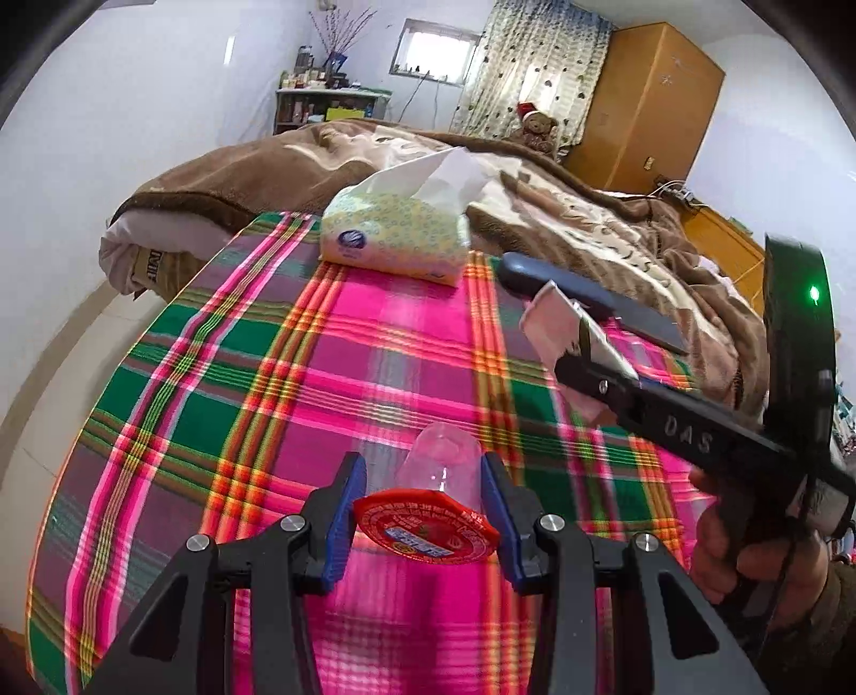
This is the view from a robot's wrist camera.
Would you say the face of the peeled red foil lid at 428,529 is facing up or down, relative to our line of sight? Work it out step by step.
Normal (right, down, forward): [-0.22, 0.43, -0.88]
Result: down

